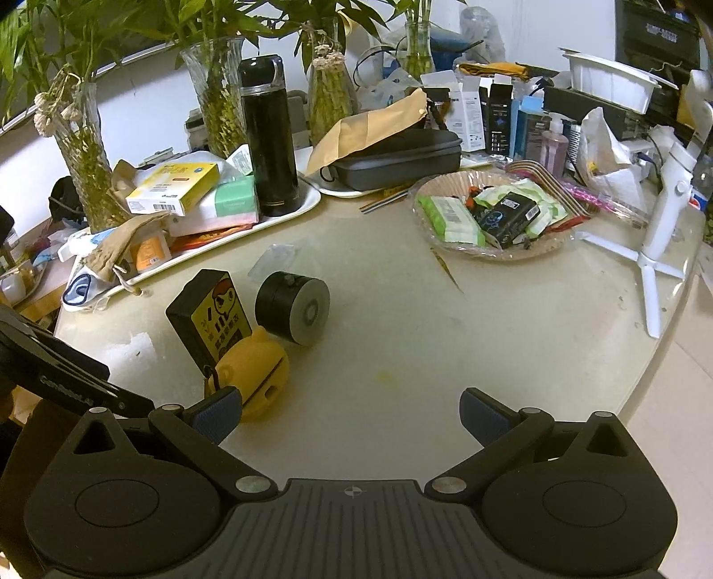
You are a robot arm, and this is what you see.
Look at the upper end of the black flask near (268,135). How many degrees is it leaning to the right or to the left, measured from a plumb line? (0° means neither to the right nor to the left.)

1 degree to the right

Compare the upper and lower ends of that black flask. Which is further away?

the lower end

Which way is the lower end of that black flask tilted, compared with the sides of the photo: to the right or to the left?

to the right

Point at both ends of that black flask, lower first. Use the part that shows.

(282,215) and (257,56)

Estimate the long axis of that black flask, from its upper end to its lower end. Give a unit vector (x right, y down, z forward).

[0.05, 0.77, 0.63]

